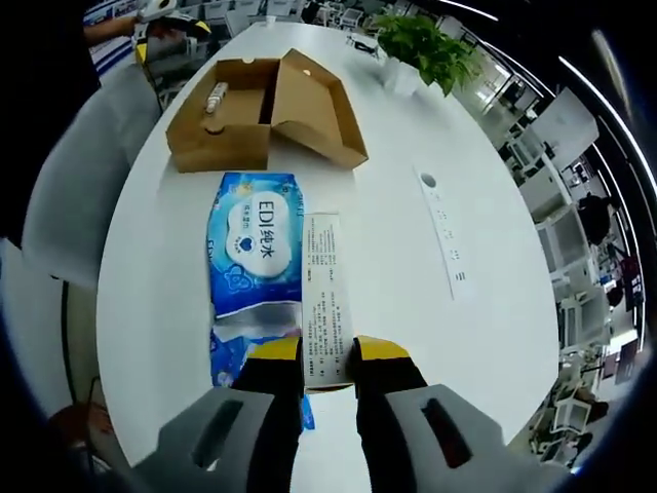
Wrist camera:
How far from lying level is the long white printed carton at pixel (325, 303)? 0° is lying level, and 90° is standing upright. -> 11 deg
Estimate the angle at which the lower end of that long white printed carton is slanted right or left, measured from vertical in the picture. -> right by 3 deg
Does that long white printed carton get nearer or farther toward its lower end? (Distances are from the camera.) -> nearer
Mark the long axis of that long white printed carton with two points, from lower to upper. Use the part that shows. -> (329, 391) and (321, 213)
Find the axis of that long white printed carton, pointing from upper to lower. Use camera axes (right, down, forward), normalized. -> x=0.05, y=0.83, z=-0.56
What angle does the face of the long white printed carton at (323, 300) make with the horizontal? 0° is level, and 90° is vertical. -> 15 deg
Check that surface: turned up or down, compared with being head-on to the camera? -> up
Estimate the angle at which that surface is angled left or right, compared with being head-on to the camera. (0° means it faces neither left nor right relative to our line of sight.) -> right by 2 deg
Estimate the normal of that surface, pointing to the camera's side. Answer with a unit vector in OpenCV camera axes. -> x=0.06, y=-0.56, z=-0.83
